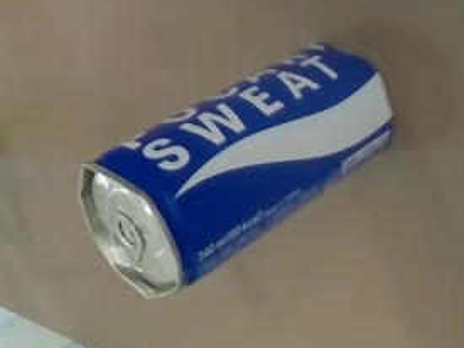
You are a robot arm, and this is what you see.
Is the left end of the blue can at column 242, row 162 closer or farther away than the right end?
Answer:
closer
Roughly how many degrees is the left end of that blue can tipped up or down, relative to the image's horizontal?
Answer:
32° down
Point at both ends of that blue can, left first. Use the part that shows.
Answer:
column 103, row 252 and column 380, row 76
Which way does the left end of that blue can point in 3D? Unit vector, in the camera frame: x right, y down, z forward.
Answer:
(-0.68, 0.45, -0.58)
